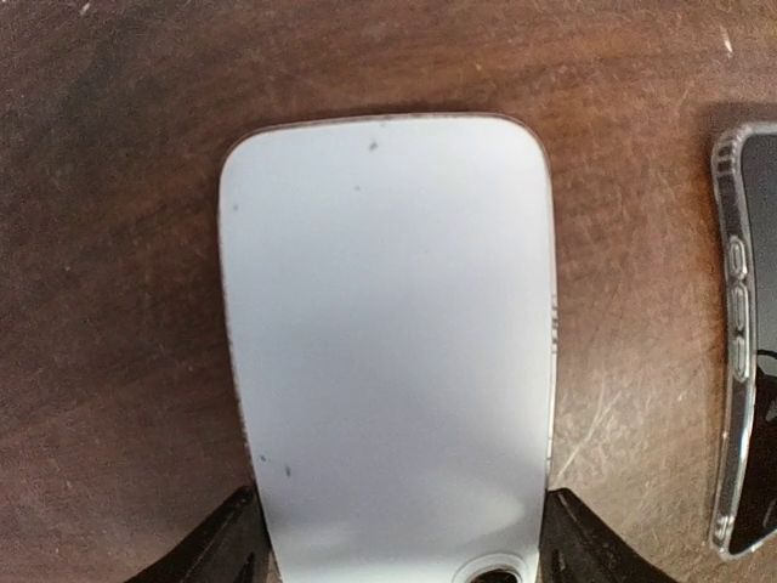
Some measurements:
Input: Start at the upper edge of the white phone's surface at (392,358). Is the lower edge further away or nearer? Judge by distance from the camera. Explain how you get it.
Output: Normal (right, down, forward): x=-0.01, y=0.10, z=-0.99
Result: Further away.
